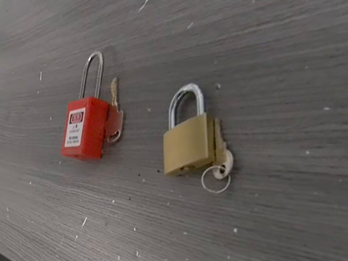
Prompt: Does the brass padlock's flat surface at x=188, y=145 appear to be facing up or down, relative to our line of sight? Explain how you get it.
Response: Normal (right, down, forward): (-0.70, -0.26, -0.67)
Result: up

